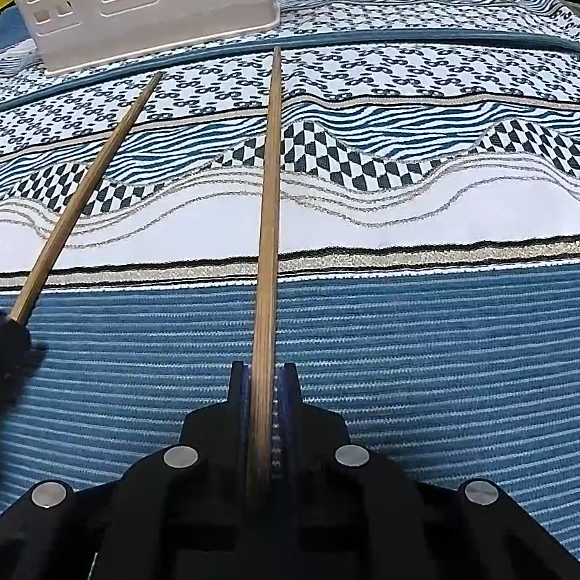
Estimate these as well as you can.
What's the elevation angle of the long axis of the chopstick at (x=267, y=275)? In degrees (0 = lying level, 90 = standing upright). 2°
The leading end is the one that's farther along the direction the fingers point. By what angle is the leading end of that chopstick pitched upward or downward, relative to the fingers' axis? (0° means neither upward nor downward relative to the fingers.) 40° upward
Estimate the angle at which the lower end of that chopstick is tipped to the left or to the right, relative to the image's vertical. 2° to the left
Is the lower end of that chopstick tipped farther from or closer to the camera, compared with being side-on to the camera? closer to the camera
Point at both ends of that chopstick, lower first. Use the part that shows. (x=256, y=503) and (x=275, y=47)
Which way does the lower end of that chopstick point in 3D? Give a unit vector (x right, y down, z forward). [-0.01, 0.85, -0.53]
